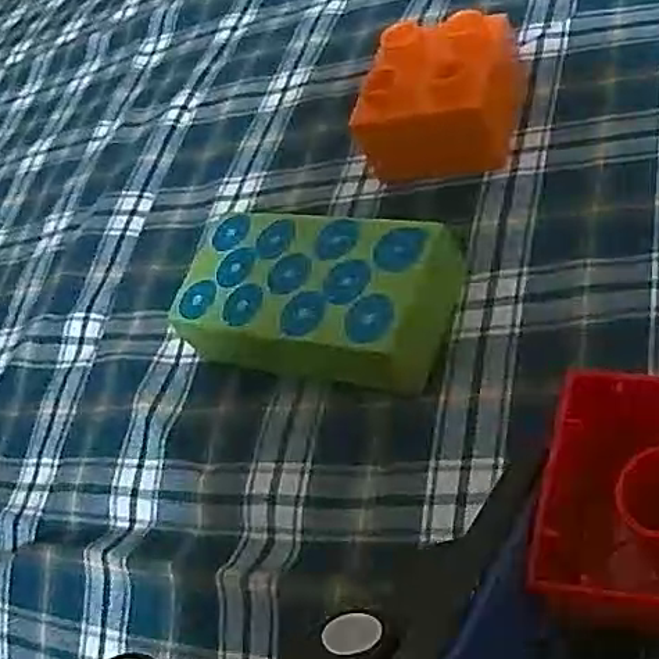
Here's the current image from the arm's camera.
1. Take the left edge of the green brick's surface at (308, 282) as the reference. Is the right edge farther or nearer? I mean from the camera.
Nearer
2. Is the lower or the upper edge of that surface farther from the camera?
Upper
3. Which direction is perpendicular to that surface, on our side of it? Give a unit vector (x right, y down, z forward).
x=-0.48, y=-0.53, z=-0.70
